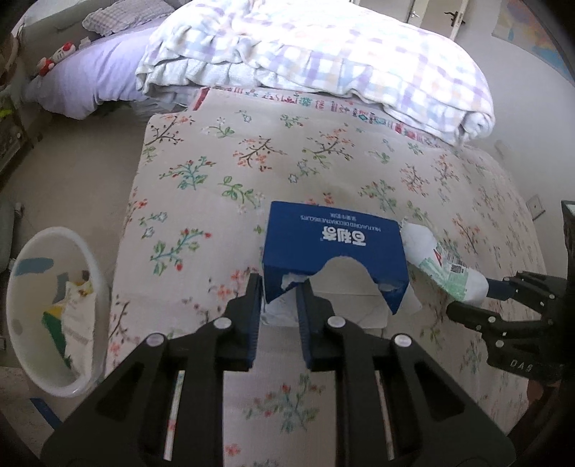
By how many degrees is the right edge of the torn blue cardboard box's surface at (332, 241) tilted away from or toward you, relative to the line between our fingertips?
7 deg away
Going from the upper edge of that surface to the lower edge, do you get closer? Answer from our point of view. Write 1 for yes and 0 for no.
1
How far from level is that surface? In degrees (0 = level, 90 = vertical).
9 deg
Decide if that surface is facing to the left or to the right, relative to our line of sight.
Right
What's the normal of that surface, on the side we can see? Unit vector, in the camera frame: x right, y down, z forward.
[0.17, -0.59, -0.79]
